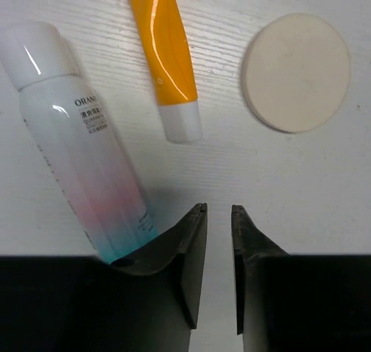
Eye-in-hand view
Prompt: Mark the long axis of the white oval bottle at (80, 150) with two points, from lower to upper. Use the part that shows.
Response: (131, 251) and (17, 23)

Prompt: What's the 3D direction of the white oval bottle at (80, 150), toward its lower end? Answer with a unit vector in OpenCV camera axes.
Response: (0.35, 0.90, 0.25)

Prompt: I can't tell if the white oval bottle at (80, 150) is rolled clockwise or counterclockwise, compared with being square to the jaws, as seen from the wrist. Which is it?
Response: Counterclockwise.

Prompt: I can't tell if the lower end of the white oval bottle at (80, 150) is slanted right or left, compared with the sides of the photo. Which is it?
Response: Right.

